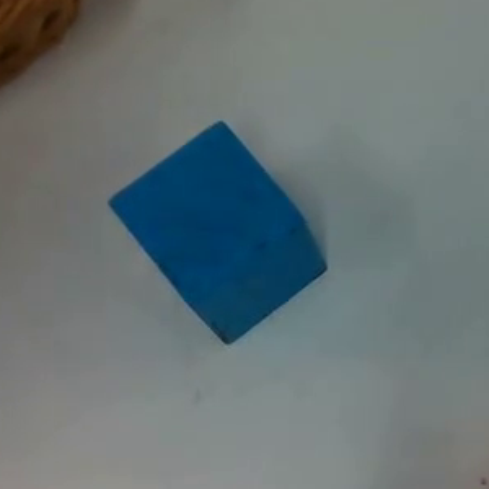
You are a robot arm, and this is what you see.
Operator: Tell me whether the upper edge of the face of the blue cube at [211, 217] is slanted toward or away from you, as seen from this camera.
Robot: Away
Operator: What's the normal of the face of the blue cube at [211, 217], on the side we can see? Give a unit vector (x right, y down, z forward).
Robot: (-0.23, -0.35, -0.91)
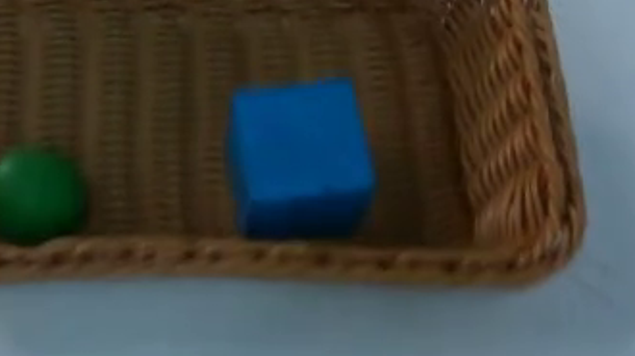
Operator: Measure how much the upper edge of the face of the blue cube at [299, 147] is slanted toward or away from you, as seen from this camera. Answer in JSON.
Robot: {"direction": "away", "degrees": 27}
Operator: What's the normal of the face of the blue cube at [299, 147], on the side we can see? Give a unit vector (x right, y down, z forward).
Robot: (0.14, -0.43, -0.89)
